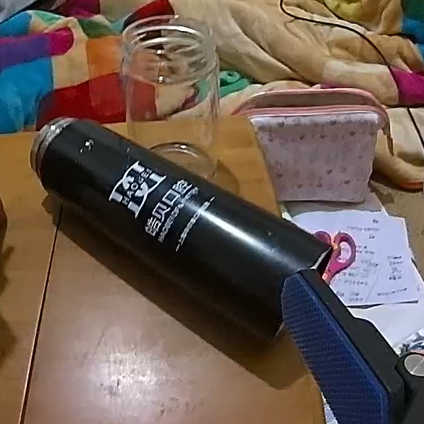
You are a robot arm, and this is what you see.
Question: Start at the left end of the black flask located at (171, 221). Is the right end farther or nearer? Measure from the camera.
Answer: nearer

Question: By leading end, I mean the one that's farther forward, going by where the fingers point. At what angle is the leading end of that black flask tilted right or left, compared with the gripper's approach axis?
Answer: 43 degrees left

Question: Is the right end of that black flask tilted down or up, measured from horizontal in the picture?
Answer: down

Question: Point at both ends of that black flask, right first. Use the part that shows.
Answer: (305, 301) and (37, 138)

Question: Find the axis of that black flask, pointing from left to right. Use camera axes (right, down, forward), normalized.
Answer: x=0.81, y=0.45, z=-0.38

